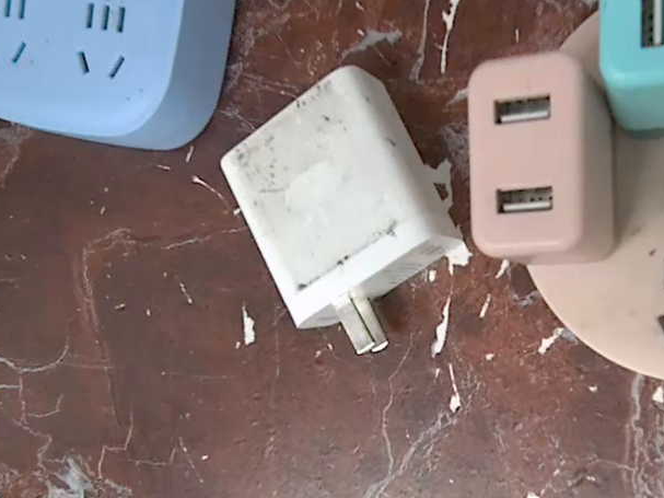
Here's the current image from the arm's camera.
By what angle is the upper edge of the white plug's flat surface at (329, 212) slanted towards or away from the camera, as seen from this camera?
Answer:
away by 6 degrees
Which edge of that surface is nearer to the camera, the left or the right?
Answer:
right
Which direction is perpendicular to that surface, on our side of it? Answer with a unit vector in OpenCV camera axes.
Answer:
(-0.45, -0.05, -0.89)
